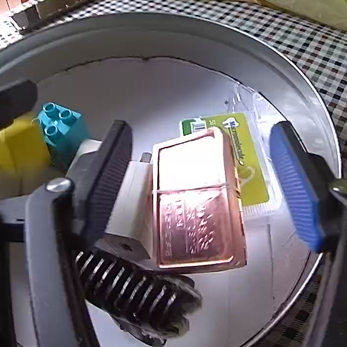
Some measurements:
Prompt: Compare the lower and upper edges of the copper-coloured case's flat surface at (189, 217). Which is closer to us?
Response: The lower edge.

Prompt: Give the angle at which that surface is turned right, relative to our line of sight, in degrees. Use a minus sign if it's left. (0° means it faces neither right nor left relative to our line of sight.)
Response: -19

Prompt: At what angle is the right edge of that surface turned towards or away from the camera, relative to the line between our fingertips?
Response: Towards the camera by 17 deg.

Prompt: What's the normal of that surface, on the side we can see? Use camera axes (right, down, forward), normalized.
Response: [-0.35, -0.44, -0.83]

